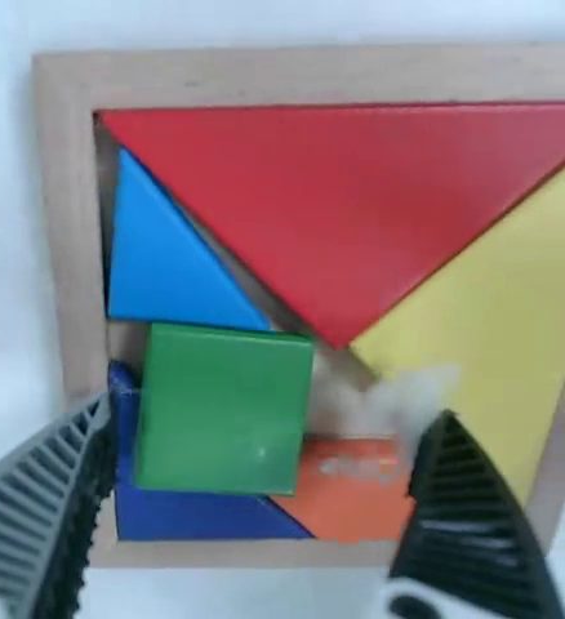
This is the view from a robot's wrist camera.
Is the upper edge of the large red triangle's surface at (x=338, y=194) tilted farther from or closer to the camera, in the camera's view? Closer to the camera
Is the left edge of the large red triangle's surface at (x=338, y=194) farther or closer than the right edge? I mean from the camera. Closer
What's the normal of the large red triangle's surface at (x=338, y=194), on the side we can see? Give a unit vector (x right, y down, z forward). [0.19, 0.37, -0.91]
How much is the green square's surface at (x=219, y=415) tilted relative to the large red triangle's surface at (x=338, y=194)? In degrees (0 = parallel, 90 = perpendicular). 12 degrees
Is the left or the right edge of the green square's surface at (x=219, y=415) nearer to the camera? The left edge
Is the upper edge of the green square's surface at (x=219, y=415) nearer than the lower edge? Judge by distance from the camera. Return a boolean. True
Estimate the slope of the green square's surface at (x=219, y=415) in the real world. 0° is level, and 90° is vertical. 13 degrees
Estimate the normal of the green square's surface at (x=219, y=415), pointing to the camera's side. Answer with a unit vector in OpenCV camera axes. [0.24, 0.17, -0.96]
